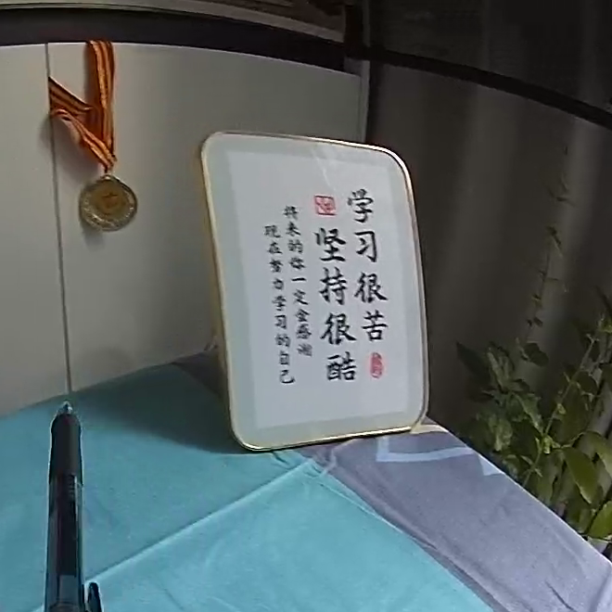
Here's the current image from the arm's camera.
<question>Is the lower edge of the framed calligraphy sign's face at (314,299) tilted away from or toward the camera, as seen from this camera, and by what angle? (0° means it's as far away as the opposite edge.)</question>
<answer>Toward by 3 degrees.</answer>
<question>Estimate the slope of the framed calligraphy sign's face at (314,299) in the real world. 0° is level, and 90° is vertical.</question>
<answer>65 degrees.</answer>
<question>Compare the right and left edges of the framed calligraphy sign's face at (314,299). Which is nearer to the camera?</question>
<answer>Left.</answer>
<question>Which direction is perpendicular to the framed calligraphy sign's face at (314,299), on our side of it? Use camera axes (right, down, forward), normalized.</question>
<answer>[0.51, -0.04, -0.86]</answer>
